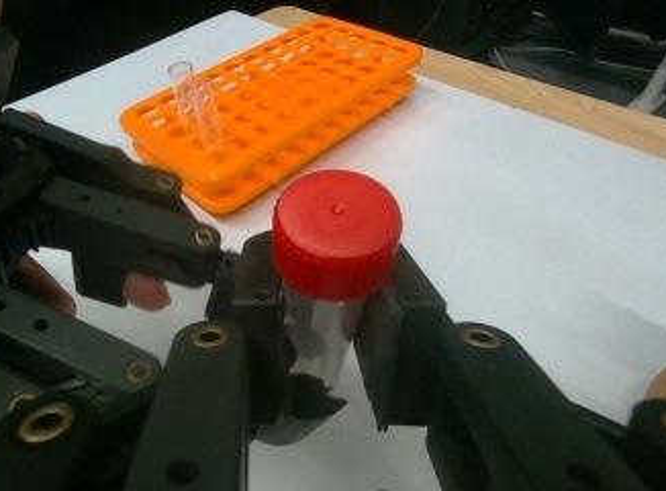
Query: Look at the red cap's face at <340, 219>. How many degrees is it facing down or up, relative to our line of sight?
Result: 39 deg up
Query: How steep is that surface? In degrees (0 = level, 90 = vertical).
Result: 9 deg
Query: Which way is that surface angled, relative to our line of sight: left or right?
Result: right
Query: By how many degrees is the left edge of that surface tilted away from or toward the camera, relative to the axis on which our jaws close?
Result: 0 deg
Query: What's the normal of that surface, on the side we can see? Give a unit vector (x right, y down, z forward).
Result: (0.12, -0.58, -0.80)
